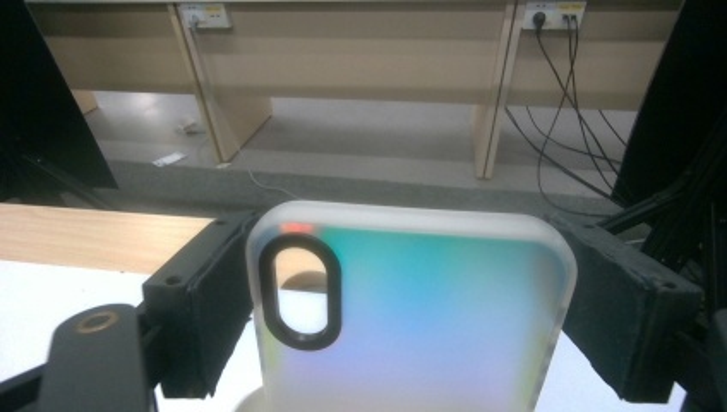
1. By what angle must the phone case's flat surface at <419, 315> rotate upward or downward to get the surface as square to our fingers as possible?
turn it 6° upward
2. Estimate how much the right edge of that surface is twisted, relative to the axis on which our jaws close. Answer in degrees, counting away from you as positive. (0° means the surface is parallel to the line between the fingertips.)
-2
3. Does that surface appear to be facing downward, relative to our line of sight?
yes
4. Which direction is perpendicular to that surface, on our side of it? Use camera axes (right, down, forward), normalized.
[-0.03, 0.39, -0.92]
